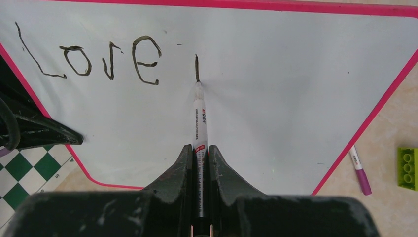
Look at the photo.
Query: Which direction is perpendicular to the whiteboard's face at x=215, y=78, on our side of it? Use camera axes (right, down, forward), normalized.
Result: [-0.08, 0.68, -0.73]
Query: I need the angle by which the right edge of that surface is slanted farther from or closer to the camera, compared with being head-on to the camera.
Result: 4° closer
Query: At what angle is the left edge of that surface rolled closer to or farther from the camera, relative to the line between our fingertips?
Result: 5° farther
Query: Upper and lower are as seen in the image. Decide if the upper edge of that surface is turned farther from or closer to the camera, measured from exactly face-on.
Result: closer
